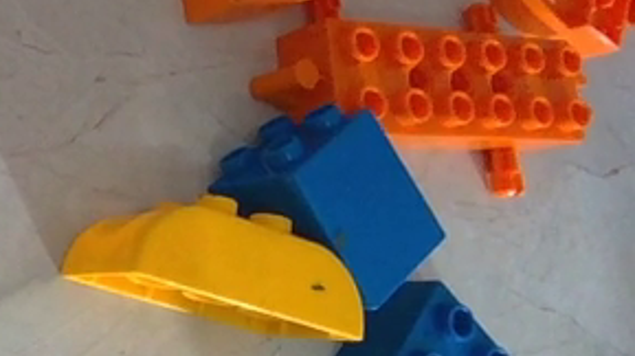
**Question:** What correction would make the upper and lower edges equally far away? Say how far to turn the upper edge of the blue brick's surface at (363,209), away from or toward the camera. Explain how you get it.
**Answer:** Normal (right, down, forward): (0.68, -0.13, -0.72)
Result: turn it 9 degrees toward the camera

